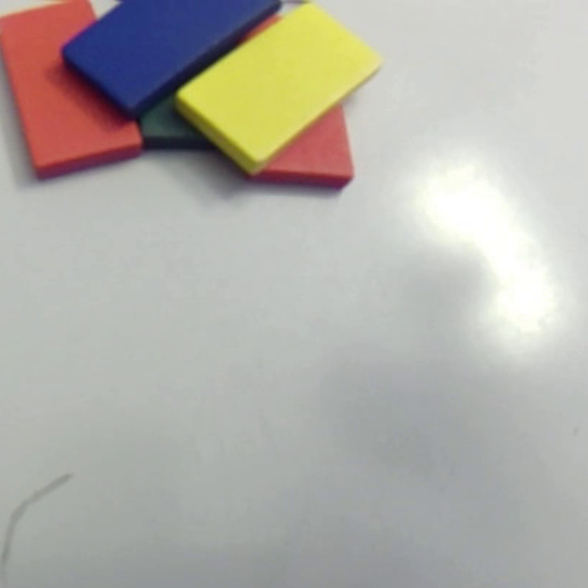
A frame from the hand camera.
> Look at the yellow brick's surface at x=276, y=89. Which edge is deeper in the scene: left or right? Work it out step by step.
Normal (right, down, forward): (0.27, -0.26, -0.93)
Result: Right.
